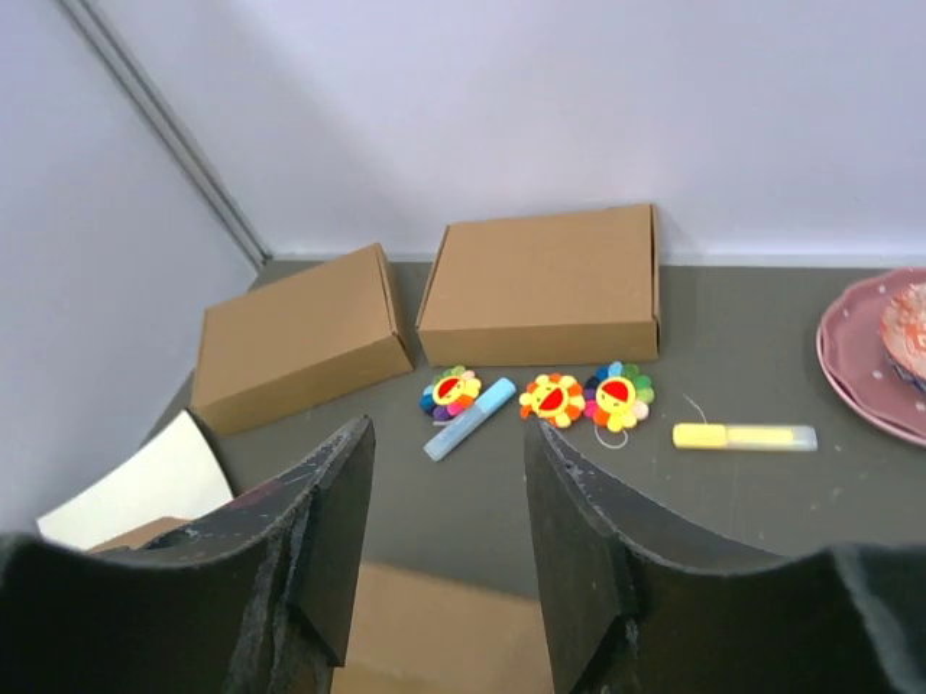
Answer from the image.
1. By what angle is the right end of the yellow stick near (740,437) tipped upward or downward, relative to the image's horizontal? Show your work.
Ends: right (816,439); left (672,435)
Result: Down by 2°
